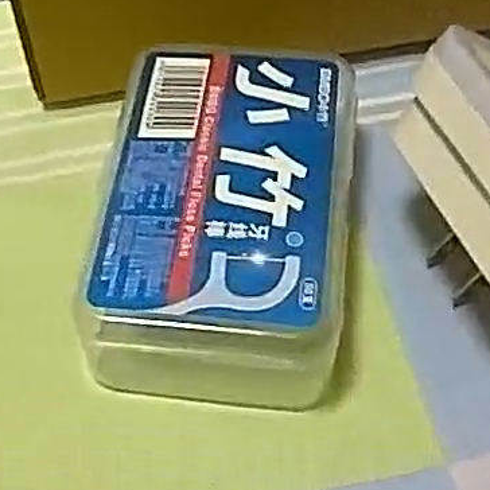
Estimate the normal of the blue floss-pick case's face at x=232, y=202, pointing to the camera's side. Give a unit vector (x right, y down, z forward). (-0.03, -0.56, -0.83)
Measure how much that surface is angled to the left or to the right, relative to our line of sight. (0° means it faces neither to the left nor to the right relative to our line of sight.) left by 3°
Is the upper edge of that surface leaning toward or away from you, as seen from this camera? away
